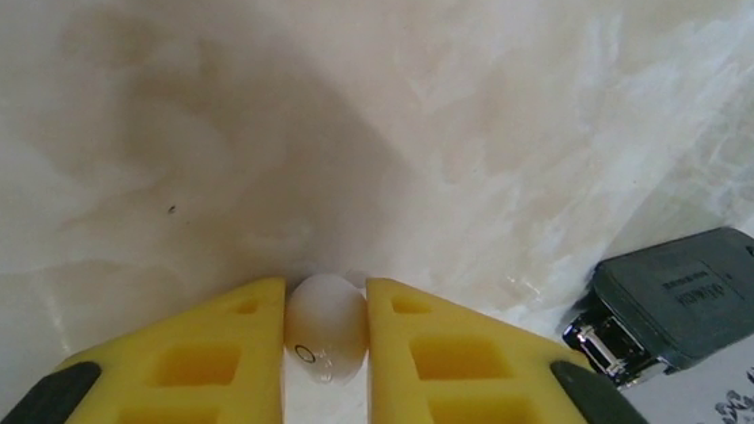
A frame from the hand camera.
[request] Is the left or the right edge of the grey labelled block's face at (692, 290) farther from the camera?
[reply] The right edge.
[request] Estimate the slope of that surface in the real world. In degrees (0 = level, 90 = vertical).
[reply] 77°.
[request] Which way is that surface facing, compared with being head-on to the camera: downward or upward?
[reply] Upward.
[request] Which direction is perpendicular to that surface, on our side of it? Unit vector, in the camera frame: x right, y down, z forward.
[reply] [0.48, -0.63, -0.61]
